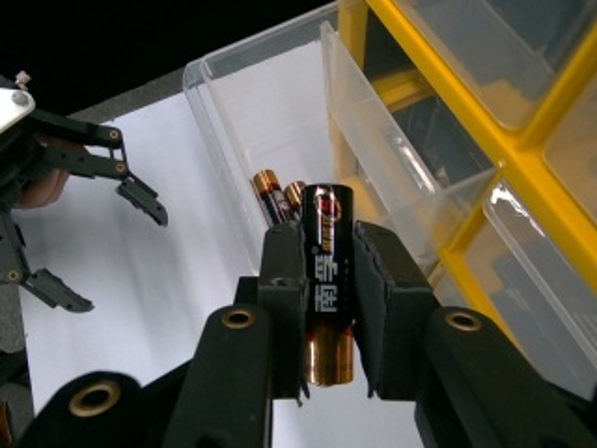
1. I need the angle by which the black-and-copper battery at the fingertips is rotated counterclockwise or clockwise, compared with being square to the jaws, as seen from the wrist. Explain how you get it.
Ends: upper (x=328, y=183); lower (x=330, y=385)
Axis, lower to upper (right, down, forward): x=0.01, y=-0.98, z=0.22
Fingers: x=-0.03, y=-0.29, z=0.96
Result: 1 deg clockwise.
